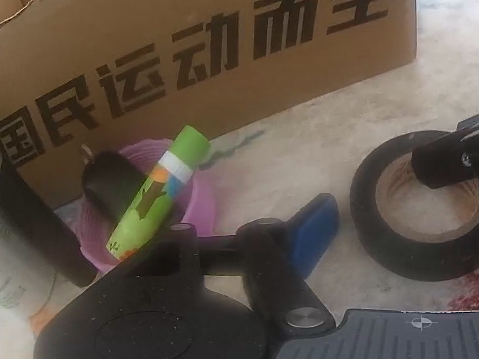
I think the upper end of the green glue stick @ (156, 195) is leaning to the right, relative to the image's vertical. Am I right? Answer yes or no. Yes
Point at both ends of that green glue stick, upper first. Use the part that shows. (200, 133) and (118, 259)
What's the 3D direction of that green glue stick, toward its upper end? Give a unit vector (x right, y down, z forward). (0.57, -0.81, 0.15)
